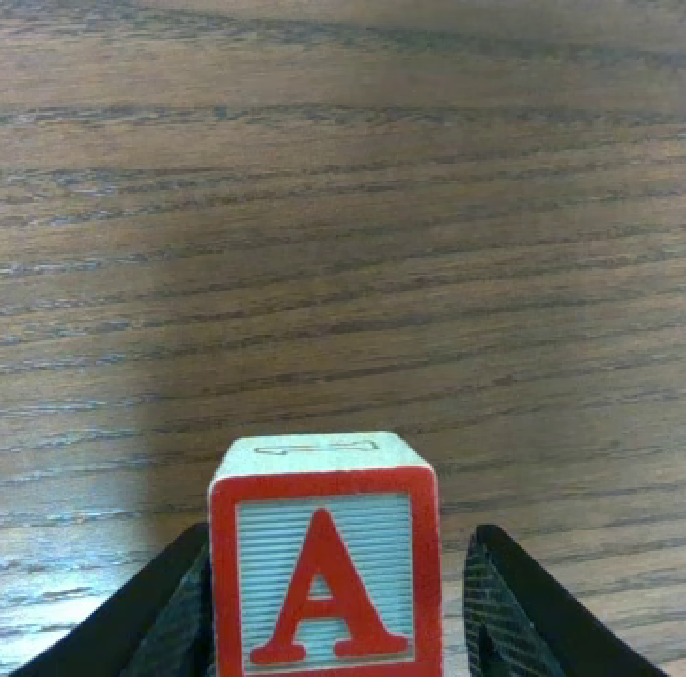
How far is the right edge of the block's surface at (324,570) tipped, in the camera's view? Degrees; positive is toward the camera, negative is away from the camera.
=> -4
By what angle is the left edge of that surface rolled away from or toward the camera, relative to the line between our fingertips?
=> Toward by 5°.
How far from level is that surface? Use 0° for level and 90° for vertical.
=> 4°.
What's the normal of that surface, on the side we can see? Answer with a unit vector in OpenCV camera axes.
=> (0.10, -0.07, -0.99)
